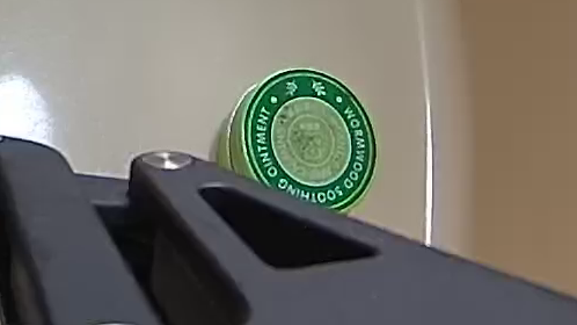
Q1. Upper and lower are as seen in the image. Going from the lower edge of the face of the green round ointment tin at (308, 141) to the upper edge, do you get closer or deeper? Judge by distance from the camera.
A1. deeper

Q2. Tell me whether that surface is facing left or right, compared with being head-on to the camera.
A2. right

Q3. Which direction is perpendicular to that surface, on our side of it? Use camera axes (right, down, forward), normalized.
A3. [0.46, -0.30, -0.83]

